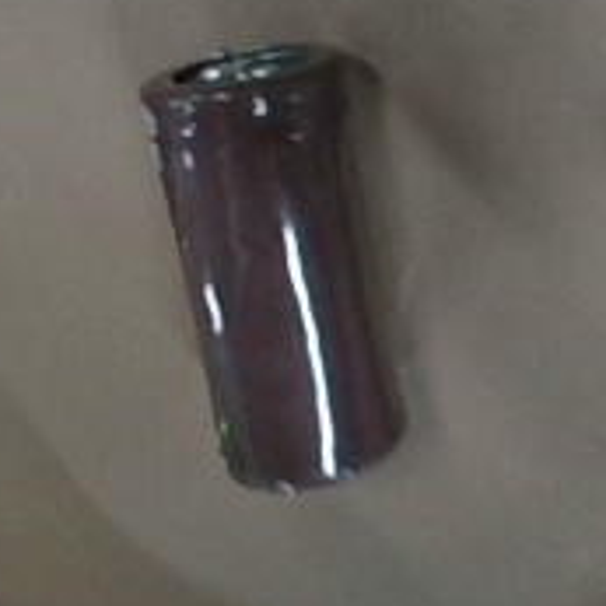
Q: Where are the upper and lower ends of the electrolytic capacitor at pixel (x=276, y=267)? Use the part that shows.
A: (x=239, y=51) and (x=314, y=488)
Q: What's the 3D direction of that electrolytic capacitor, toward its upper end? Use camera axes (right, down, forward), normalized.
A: (-0.16, -0.93, -0.32)
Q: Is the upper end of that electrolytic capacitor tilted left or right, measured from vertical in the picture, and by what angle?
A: left by 10 degrees
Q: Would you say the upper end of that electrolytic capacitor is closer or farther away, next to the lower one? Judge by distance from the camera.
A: closer
